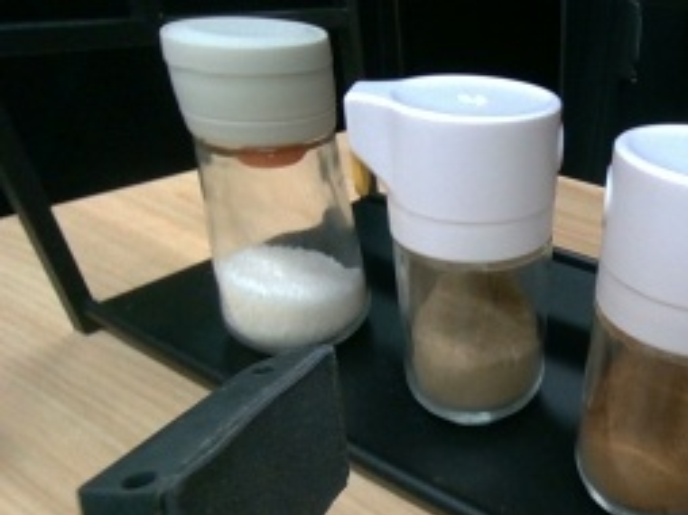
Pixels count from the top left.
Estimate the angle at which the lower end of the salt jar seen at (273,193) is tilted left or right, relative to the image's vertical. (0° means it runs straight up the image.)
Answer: 9 deg right
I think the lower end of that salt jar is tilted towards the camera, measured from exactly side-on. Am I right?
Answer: No
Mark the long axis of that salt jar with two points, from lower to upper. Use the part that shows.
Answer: (297,348) and (245,17)
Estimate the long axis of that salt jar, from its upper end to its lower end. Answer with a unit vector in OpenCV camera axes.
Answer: x=0.06, y=0.88, z=0.46
